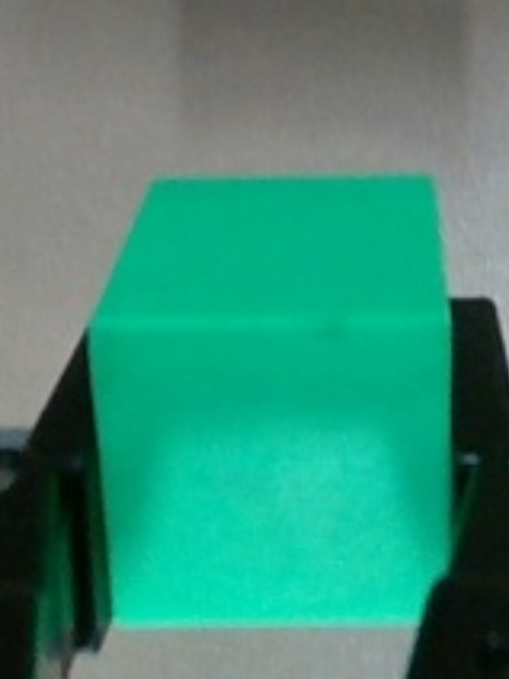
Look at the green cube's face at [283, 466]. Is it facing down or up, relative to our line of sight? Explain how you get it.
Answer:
Normal (right, down, forward): x=-0.13, y=0.40, z=-0.91
Result: down
